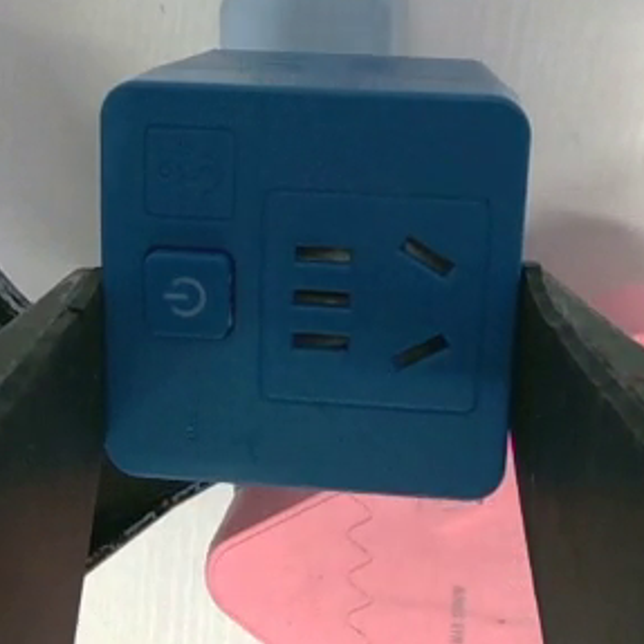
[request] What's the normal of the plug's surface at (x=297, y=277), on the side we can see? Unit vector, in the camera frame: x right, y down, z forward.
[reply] [-0.11, 0.36, -0.93]
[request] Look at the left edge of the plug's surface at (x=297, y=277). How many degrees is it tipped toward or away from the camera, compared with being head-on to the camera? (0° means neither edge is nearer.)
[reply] 8 deg away from the camera.
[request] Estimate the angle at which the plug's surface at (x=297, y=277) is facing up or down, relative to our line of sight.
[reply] 19 deg down.
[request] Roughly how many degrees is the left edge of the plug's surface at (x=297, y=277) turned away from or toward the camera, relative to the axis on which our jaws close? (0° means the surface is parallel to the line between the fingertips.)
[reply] 7 deg away from the camera.
